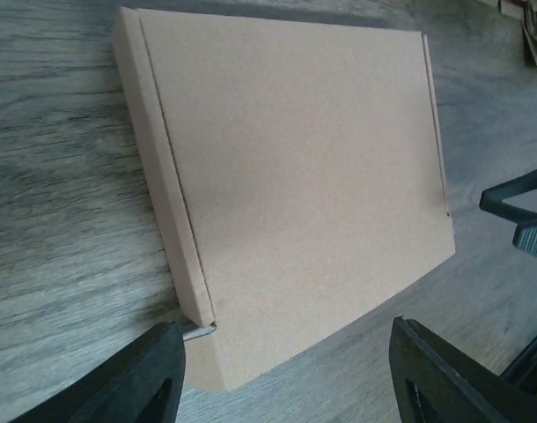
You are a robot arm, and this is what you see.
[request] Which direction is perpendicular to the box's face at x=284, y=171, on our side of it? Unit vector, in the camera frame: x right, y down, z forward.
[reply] (0.53, -0.01, -0.85)
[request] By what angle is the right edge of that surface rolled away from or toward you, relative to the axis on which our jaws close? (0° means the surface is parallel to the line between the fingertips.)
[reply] Away from me by 35°.
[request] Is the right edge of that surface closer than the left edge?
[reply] No.
